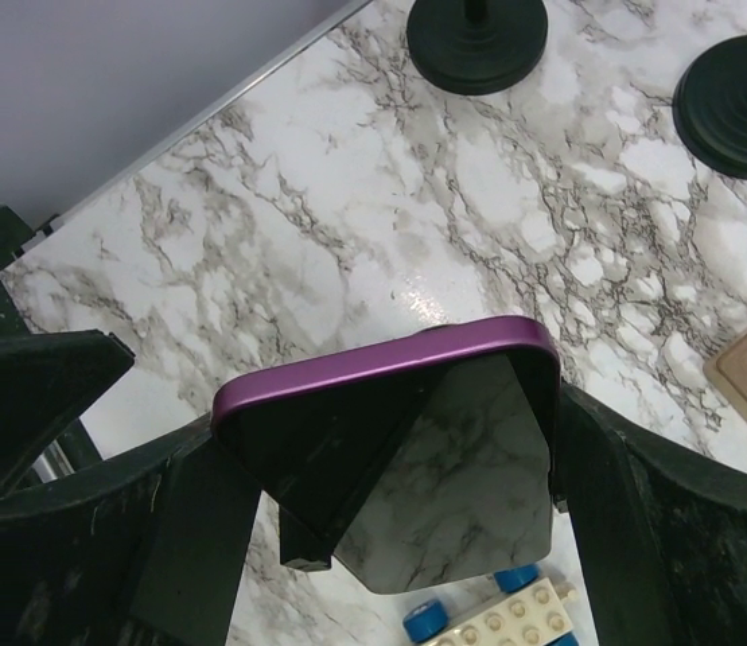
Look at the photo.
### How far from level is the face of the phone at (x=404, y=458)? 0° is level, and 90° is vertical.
60 deg.

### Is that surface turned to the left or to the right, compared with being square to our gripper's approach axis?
Right.

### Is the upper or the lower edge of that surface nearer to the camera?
Upper.

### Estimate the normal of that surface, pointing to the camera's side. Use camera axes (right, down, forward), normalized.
(0.07, 0.71, -0.70)

